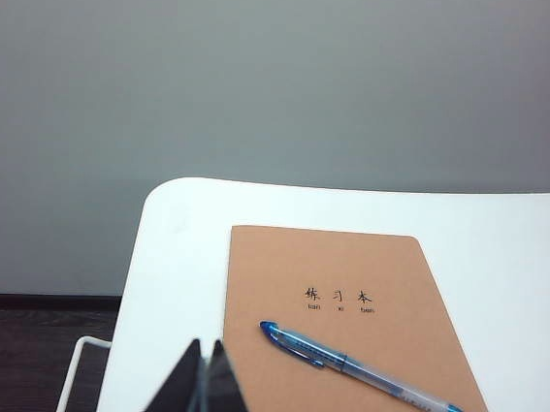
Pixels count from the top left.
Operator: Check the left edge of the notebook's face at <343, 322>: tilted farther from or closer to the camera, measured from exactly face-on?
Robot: closer to the camera
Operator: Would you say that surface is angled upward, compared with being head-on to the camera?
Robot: yes
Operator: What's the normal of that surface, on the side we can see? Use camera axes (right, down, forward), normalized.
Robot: x=0.10, y=-0.78, z=-0.62
